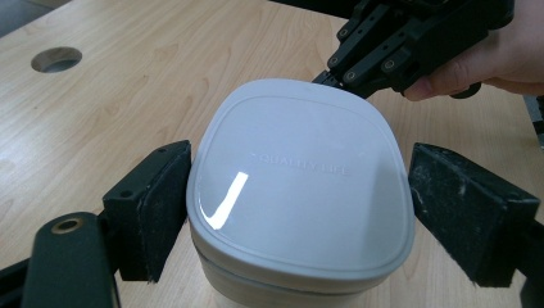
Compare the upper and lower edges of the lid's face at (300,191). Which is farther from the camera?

Upper

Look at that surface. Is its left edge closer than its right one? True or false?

True

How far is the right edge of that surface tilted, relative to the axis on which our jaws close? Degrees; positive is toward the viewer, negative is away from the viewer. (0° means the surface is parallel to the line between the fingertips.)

-4

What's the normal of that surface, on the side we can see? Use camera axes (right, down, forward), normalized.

x=0.07, y=-0.53, z=-0.84

